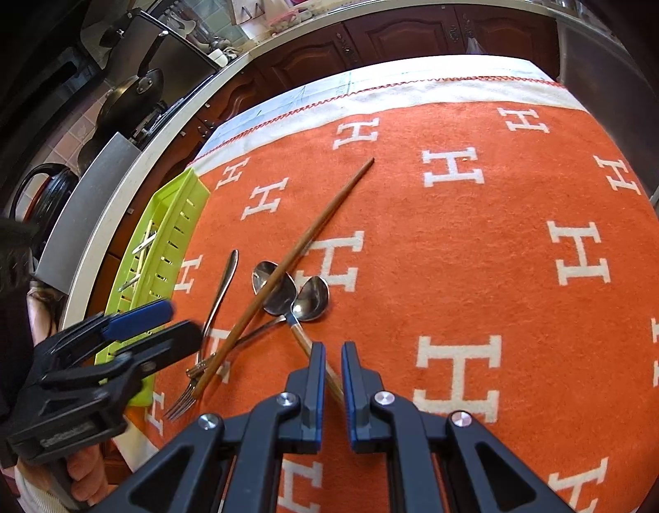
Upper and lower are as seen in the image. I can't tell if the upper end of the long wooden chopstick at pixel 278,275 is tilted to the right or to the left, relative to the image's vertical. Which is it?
Right.
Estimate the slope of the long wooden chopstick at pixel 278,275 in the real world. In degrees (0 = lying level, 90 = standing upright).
3 degrees.
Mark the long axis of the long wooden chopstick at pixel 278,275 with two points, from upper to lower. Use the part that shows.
374,158 and 192,397
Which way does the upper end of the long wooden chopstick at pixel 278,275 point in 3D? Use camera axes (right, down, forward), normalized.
(0.59, -0.77, 0.24)
